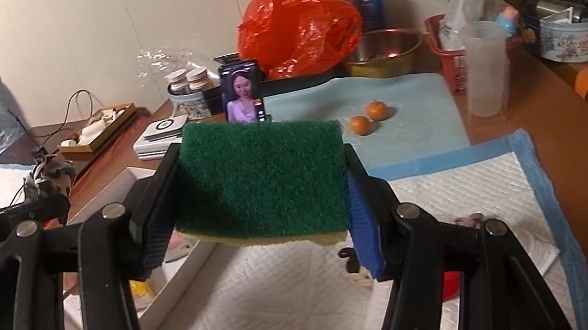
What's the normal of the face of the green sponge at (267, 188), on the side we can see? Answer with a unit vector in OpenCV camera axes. x=0.07, y=-0.18, z=-0.98
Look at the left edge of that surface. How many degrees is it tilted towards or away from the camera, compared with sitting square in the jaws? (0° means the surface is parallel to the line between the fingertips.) Away by 2°
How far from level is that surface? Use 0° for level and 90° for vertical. 44°
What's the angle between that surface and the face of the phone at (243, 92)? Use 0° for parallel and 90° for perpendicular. 30°
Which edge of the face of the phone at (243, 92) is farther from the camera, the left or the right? Left
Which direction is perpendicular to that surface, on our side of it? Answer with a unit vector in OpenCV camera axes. x=-0.23, y=0.23, z=-0.94
